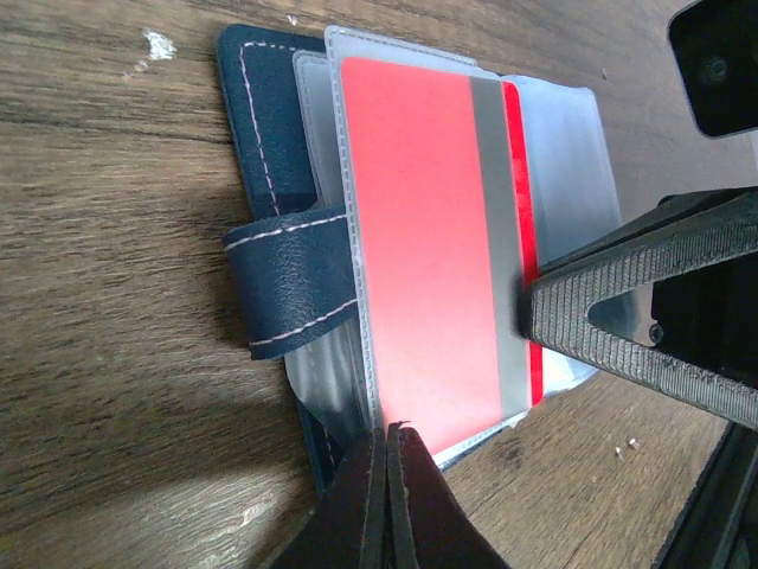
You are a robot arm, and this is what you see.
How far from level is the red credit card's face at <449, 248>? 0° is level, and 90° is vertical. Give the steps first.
Normal (right, down, forward): (0.60, 0.00, -0.80)
Up: (0.66, -0.13, -0.74)
Result: 9°
